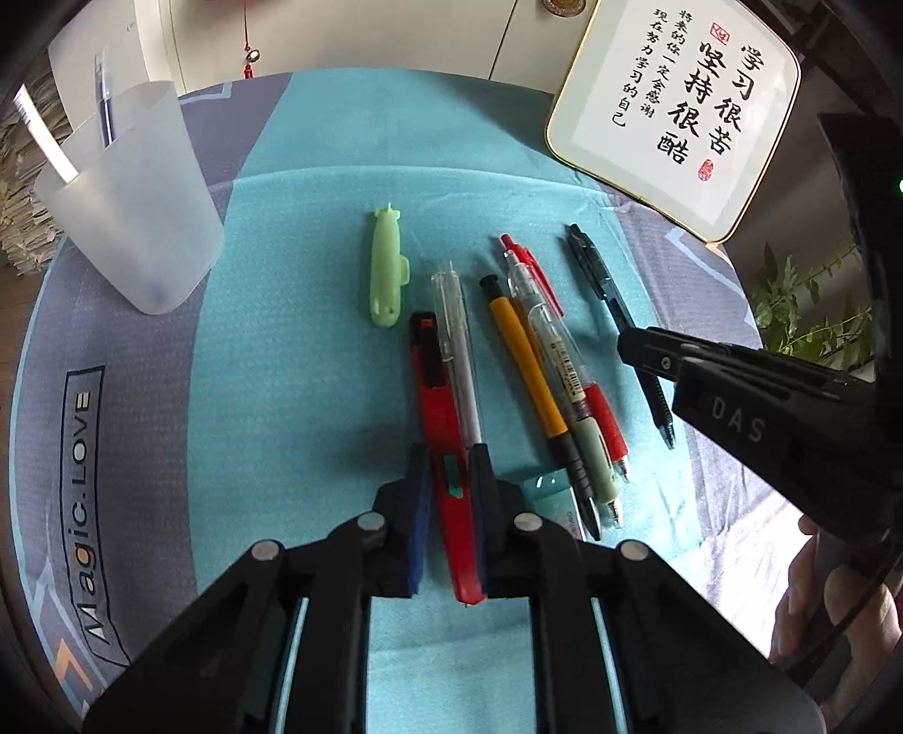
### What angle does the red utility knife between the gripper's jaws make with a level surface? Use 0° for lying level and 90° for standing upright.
4°

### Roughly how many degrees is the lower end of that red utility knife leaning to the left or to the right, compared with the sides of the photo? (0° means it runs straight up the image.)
10° right

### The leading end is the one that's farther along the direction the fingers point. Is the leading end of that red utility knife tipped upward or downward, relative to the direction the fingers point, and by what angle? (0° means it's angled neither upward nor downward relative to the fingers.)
53° up

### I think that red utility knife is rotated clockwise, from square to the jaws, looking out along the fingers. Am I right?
no

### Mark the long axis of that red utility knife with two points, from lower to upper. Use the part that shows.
<472, 604> and <422, 312>

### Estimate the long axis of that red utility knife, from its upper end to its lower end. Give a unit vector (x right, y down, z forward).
(0.17, 0.92, -0.37)

